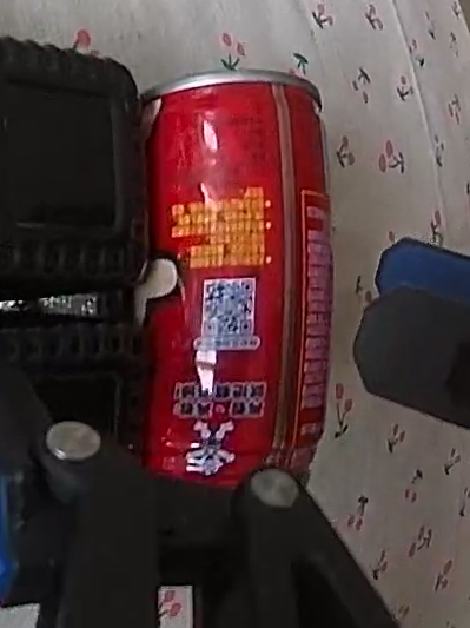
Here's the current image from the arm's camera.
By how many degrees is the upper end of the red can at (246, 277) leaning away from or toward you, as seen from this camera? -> Away from me by 5 degrees.
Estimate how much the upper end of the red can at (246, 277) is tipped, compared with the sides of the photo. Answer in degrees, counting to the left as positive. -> -2
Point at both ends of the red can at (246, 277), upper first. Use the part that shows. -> (238, 70) and (226, 483)
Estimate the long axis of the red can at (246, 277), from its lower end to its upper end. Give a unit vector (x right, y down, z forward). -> x=0.02, y=-1.00, z=0.03
